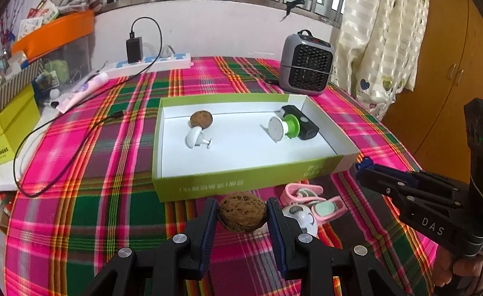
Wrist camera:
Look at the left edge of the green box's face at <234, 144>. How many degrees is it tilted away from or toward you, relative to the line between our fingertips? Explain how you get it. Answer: Normal (right, down, forward): [0.13, -0.72, -0.68]
Line between the fingertips: [1.00, 0.01, 0.01]
Result: 7 degrees toward me
